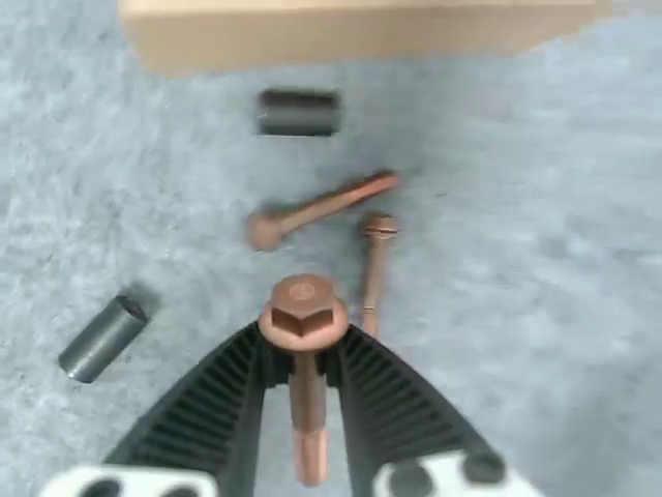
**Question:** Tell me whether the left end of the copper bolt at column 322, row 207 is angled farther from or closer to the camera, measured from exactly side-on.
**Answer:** closer

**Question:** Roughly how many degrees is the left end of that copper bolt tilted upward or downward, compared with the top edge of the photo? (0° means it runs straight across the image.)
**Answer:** 23 deg down

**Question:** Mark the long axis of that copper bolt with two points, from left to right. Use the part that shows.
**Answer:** column 248, row 238 and column 397, row 175

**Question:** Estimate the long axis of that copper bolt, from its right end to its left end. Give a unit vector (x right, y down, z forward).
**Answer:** [-0.86, 0.40, -0.32]

